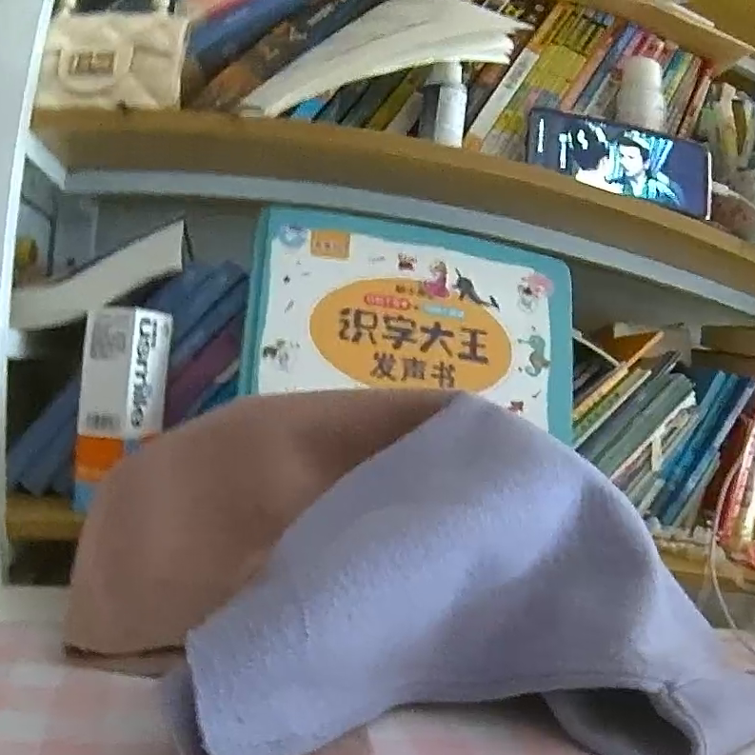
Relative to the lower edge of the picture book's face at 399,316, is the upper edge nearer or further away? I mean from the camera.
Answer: further away
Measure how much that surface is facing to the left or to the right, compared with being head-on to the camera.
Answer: 16° right
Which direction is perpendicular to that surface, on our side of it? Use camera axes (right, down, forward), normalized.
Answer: x=0.23, y=-0.27, z=-0.93
